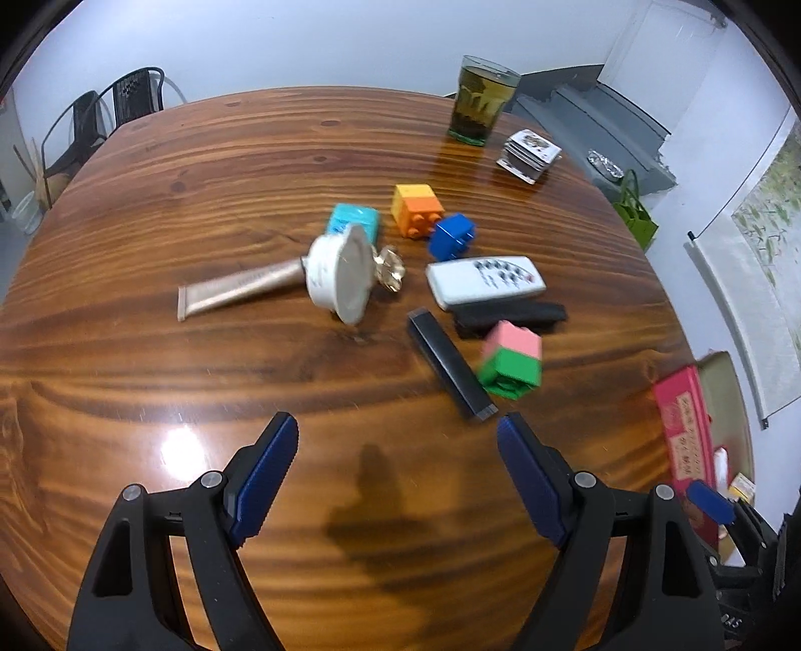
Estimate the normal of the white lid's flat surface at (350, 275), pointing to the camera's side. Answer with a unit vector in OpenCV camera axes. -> x=0.95, y=0.13, z=-0.27
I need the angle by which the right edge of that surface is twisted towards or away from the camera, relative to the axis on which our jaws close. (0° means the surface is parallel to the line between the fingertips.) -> 71° away
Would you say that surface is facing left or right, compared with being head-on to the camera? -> right
